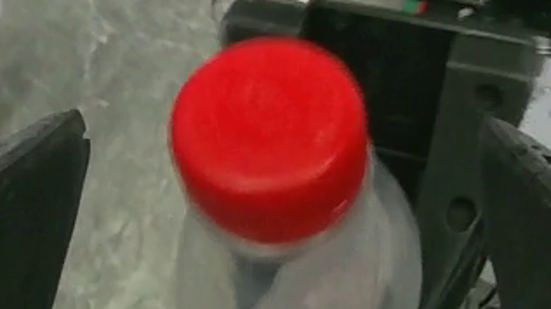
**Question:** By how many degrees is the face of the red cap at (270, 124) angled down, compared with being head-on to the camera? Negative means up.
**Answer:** -28

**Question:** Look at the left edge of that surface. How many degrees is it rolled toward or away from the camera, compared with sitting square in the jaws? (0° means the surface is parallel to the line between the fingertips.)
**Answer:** Toward by 3°

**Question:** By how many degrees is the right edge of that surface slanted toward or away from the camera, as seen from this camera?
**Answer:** Away by 1°

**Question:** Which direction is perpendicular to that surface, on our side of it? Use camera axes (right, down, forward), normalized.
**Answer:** [0.02, -0.44, -0.90]

